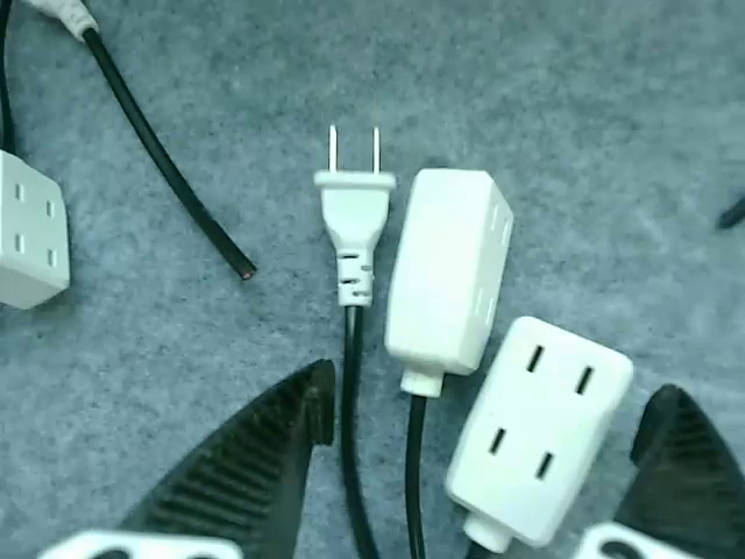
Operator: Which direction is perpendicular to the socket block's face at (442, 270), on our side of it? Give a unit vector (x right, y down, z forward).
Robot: x=-0.33, y=-0.14, z=-0.93
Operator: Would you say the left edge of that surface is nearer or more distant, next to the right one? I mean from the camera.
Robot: more distant
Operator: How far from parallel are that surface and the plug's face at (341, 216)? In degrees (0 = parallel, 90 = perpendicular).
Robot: 13 degrees
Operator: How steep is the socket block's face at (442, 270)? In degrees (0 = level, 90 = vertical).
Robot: 1 degree
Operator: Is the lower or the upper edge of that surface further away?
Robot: upper
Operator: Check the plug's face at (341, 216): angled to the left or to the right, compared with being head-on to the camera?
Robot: left
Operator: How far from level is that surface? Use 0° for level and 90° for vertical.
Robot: 12 degrees
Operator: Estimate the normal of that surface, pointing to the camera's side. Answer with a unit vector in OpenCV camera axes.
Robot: x=-0.12, y=-0.06, z=-0.99
